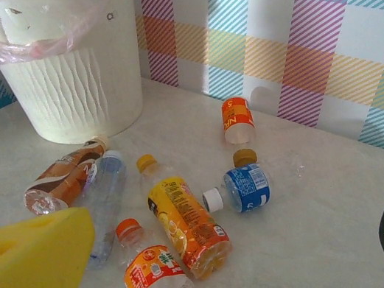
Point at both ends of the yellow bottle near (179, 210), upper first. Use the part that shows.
(143, 155) and (217, 269)

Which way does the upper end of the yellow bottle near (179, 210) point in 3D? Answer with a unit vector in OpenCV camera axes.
(-0.47, -0.53, 0.71)

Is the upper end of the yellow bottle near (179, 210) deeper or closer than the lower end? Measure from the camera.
deeper

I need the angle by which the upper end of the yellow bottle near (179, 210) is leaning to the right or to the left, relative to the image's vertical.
33 deg to the left

